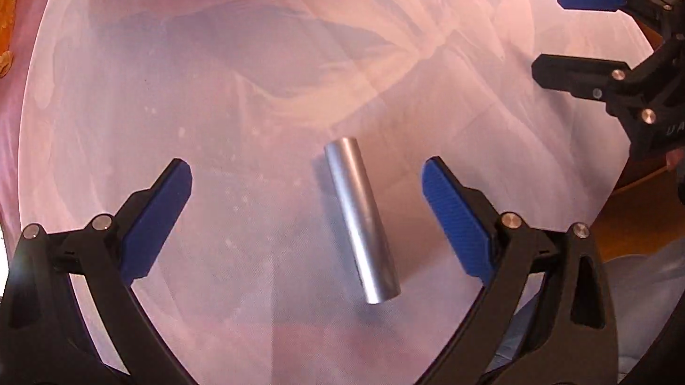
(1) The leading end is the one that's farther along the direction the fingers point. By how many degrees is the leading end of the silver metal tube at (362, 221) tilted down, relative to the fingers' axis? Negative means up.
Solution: -44
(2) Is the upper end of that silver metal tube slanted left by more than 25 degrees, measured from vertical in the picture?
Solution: nope
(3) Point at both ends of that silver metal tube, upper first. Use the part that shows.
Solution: (337, 139) and (386, 301)
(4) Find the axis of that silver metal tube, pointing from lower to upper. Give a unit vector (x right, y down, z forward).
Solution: x=-0.28, y=-0.95, z=0.12
